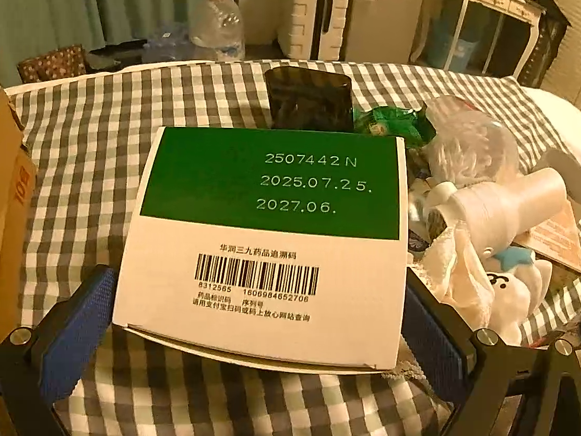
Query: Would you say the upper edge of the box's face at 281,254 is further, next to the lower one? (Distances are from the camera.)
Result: yes
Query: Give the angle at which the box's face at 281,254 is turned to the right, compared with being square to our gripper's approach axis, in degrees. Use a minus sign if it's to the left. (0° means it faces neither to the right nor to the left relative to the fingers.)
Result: -13
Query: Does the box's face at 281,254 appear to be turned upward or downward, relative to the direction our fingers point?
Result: upward
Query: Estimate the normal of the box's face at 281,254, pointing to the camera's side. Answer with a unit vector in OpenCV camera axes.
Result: (-0.05, -0.30, -0.95)
